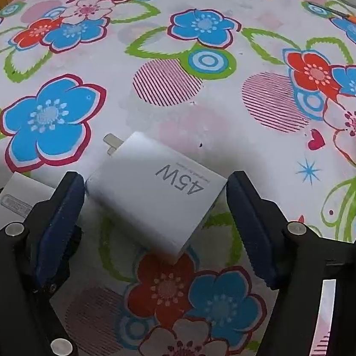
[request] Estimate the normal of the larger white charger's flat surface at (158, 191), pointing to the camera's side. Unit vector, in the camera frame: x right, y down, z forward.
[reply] x=0.02, y=-0.40, z=-0.92
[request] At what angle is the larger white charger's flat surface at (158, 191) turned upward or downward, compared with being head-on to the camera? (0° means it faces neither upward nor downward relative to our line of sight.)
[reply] 21 deg upward
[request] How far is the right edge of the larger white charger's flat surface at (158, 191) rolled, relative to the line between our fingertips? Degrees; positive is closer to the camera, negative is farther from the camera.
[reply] 3
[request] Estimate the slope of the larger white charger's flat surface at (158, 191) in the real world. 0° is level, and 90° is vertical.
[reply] 4 deg
